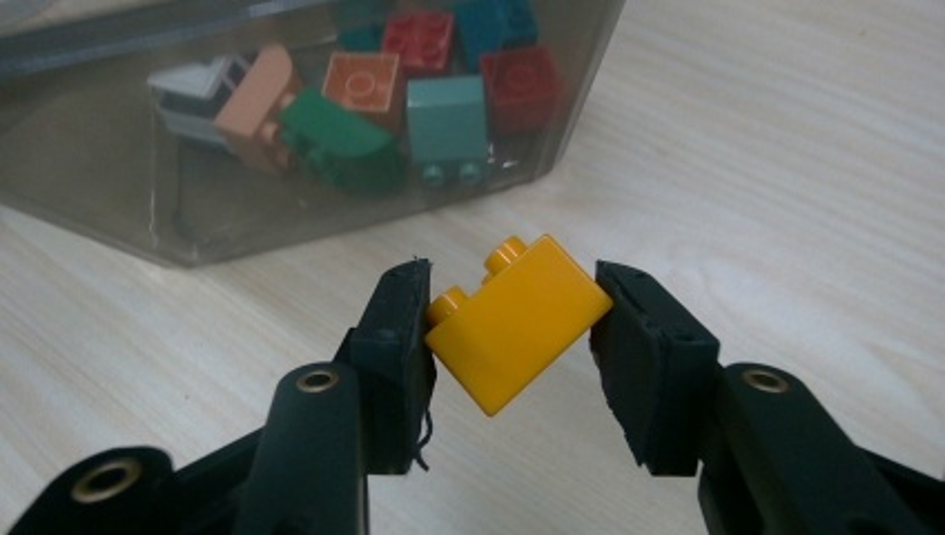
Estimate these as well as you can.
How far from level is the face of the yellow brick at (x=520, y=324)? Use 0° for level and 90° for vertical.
13°
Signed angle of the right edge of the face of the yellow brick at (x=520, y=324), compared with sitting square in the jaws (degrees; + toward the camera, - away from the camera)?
-1
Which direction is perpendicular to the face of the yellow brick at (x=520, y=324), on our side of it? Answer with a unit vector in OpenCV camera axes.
[0.03, -0.16, -0.99]
